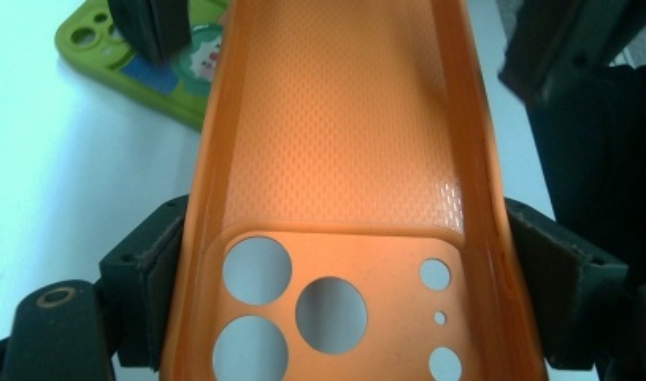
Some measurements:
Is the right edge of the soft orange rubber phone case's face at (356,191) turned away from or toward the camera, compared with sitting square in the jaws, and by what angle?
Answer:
3° away
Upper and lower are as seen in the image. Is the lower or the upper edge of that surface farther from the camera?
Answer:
upper
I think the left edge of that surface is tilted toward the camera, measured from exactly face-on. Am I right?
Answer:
yes
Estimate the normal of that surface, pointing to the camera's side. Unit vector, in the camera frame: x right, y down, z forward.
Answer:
[0.09, -0.43, -0.90]
